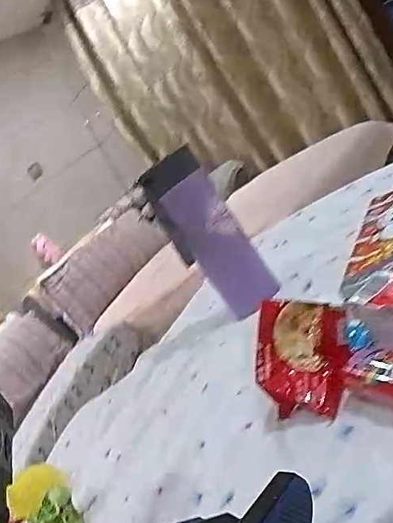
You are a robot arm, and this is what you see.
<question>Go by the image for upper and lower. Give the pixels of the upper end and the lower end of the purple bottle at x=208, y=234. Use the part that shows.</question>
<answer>x=159, y=160 and x=262, y=306</answer>
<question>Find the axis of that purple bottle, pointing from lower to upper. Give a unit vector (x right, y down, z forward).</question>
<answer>[-0.62, -0.77, -0.18]</answer>
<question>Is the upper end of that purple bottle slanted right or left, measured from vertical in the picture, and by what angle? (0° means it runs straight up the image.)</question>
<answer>Left by 35°.</answer>
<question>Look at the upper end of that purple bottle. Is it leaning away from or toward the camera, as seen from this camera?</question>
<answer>Toward.</answer>
